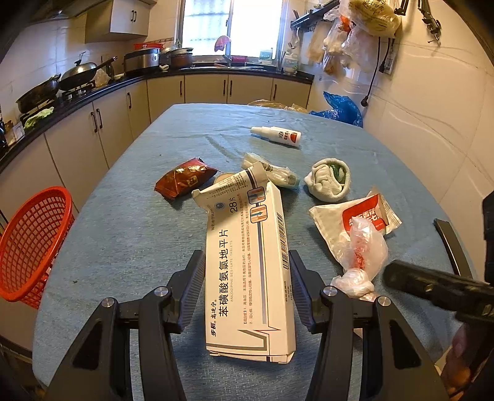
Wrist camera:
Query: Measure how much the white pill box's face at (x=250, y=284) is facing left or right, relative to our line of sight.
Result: left by 23 degrees
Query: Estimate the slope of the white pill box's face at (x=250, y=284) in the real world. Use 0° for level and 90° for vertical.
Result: 32 degrees
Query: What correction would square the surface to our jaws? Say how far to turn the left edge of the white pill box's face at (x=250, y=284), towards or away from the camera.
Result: turn it towards the camera by 24 degrees
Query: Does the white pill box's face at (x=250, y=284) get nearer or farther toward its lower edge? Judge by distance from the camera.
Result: nearer
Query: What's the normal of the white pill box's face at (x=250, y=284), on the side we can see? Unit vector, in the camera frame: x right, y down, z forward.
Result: [-0.40, -0.53, -0.75]
